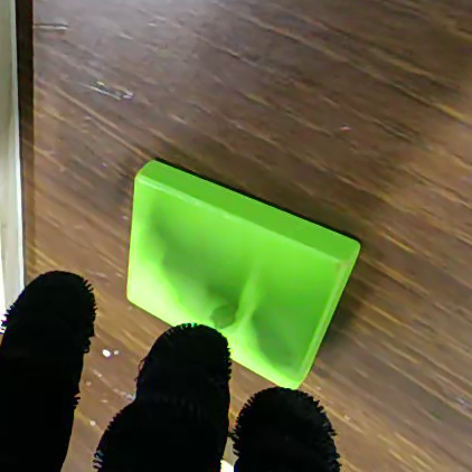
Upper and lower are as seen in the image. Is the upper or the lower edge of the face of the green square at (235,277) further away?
Lower
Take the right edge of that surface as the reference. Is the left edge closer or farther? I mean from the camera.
Farther
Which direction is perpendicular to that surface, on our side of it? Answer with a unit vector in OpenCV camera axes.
x=-0.45, y=0.58, z=-0.68
